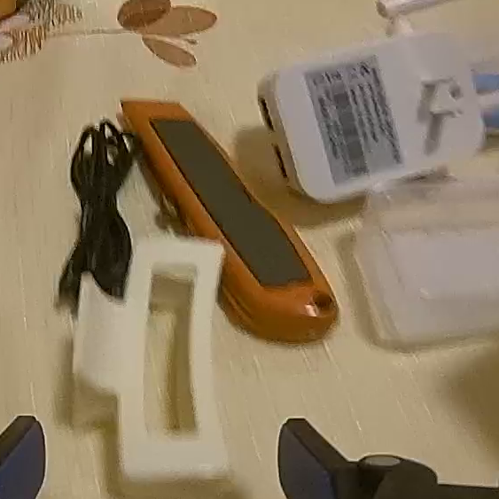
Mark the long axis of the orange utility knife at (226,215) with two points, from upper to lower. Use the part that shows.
(135,92) and (315,340)
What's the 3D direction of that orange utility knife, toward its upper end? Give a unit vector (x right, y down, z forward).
(-0.49, -0.68, 0.54)
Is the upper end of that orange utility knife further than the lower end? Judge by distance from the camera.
Yes.
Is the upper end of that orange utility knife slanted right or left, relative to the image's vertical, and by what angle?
Left by 36°.
